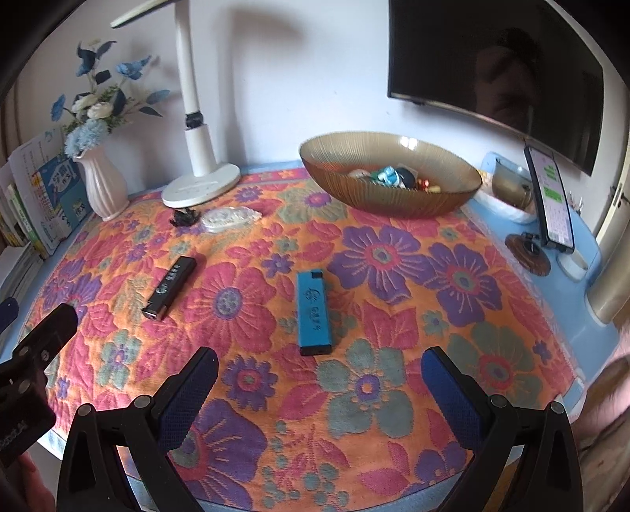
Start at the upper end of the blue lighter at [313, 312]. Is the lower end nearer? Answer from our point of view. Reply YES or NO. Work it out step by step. Ends: lower [316, 355]; upper [309, 269]
Axis, upper to lower (right, down, forward): (0.06, 0.64, -0.76)
Result: YES
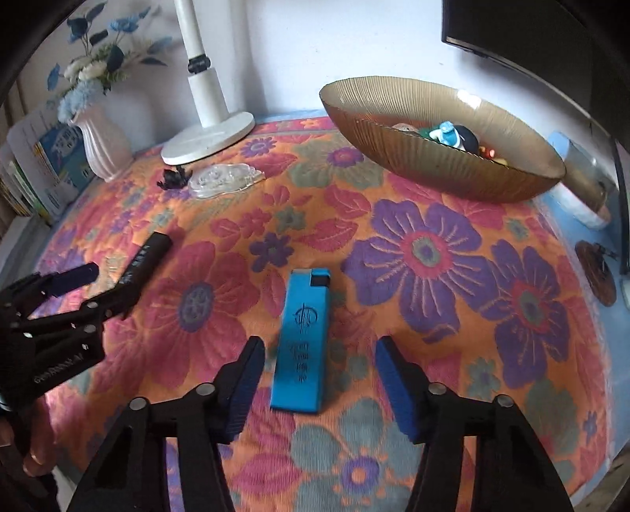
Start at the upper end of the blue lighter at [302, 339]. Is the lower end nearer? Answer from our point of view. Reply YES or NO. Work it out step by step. Ends: lower [294, 412]; upper [311, 266]
Axis, upper to lower (right, down, forward): (-0.09, 0.77, -0.63)
Result: YES
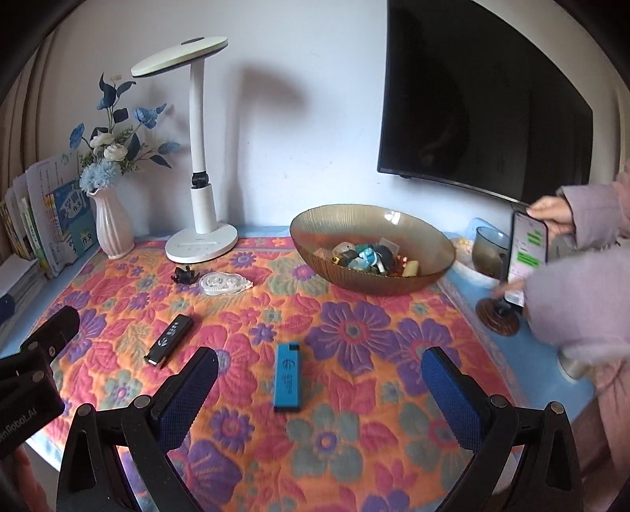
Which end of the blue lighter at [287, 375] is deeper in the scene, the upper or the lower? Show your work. Ends: upper [287, 340]; lower [287, 409]
Axis, lower to upper (right, down, forward): (-0.08, -0.48, 0.88)
Result: The upper end.
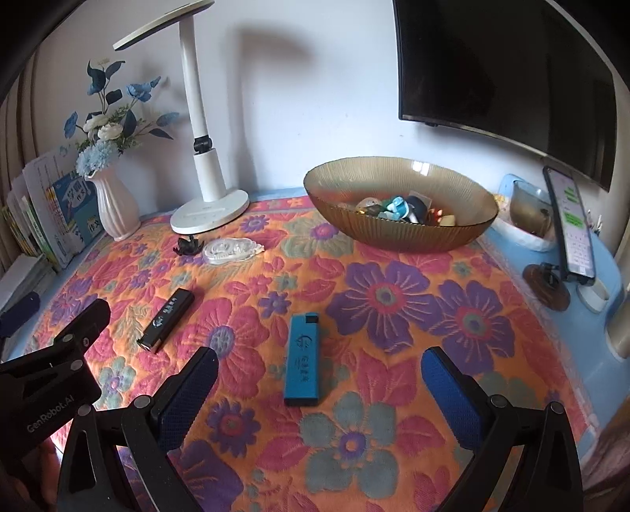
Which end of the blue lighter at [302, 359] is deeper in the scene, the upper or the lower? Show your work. Ends: upper [304, 312]; lower [301, 406]
Axis, lower to upper (right, down, forward): (0.00, -0.57, 0.82)
Result: The upper end.
